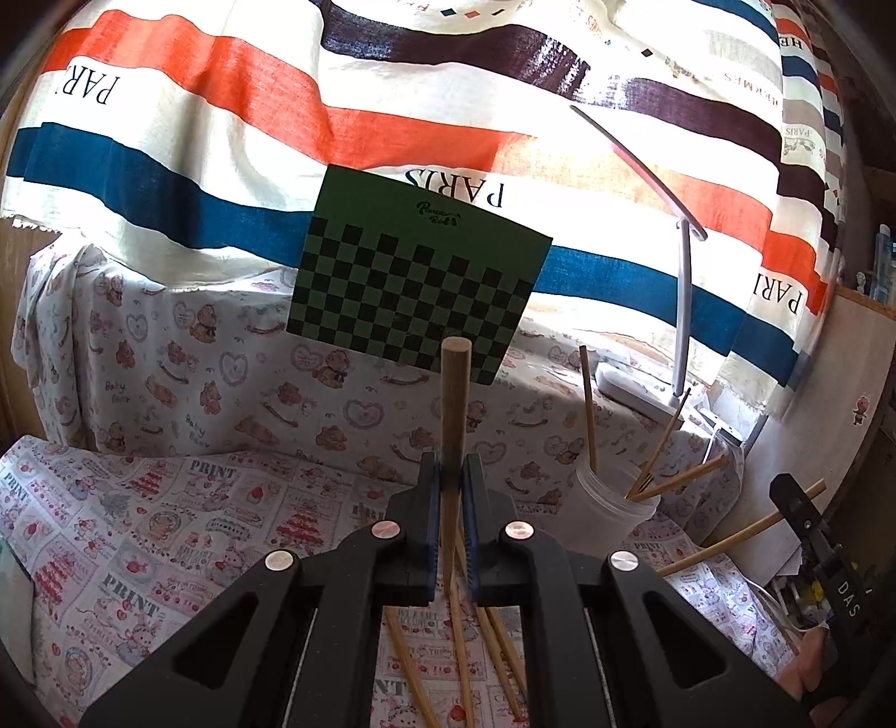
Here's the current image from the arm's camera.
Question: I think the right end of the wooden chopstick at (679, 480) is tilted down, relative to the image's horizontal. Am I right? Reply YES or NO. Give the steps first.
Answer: Ends: right (727, 457); left (629, 501)
Result: NO

